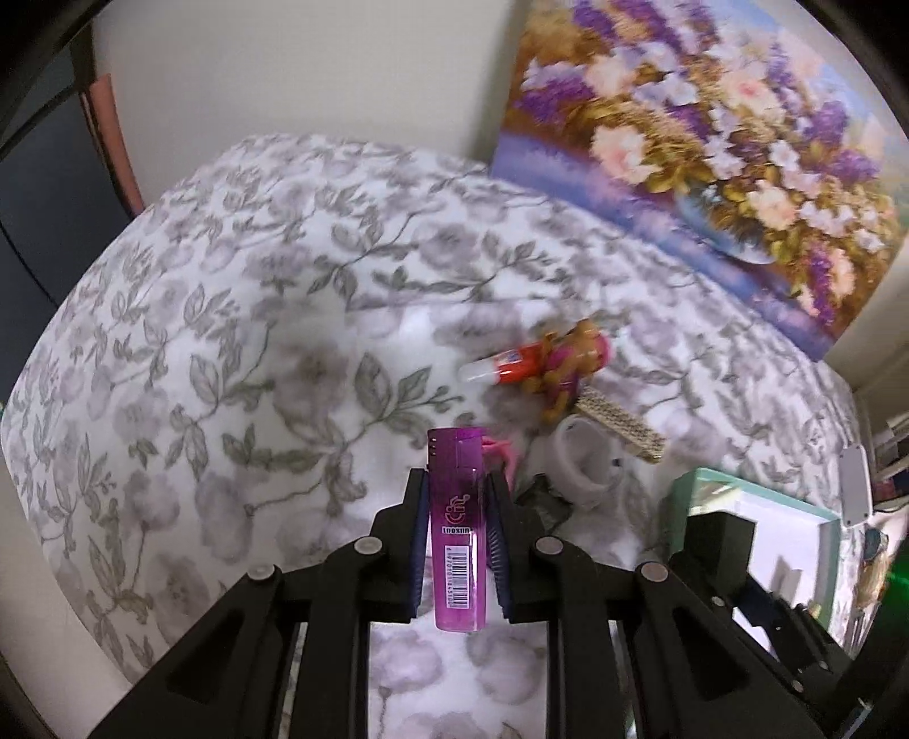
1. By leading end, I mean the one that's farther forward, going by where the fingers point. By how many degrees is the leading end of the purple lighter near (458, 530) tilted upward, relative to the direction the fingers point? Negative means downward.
69
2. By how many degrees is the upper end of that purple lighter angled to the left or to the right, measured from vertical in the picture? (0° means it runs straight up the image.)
0°
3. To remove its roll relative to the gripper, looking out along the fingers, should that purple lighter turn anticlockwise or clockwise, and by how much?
turn it 1° clockwise
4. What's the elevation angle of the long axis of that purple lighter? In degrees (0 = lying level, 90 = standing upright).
21°
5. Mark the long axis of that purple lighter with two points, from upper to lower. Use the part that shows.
(457, 427) and (458, 631)
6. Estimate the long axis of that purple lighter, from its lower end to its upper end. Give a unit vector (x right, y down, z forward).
x=-0.01, y=-0.99, z=0.15
